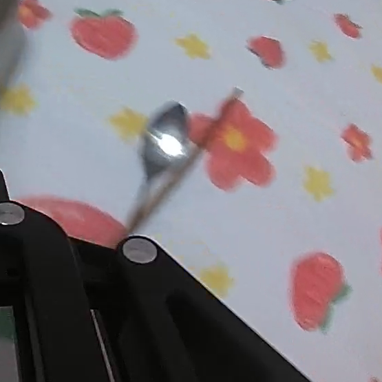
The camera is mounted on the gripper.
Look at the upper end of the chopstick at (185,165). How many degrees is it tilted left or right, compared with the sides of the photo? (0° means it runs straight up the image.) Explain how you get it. Ends: upper (240,89); lower (123,234)
Result: right by 39°
